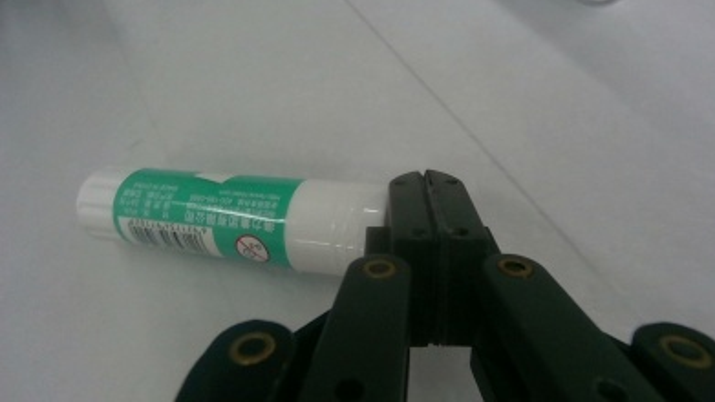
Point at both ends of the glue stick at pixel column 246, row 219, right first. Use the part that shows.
column 381, row 236 and column 77, row 197

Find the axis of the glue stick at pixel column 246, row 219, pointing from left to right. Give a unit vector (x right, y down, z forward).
(0.96, 0.11, -0.26)

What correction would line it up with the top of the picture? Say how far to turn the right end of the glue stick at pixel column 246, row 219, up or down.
turn it 7° up

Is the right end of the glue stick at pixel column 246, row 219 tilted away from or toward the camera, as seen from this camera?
toward

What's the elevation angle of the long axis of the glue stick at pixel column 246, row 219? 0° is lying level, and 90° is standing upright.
3°

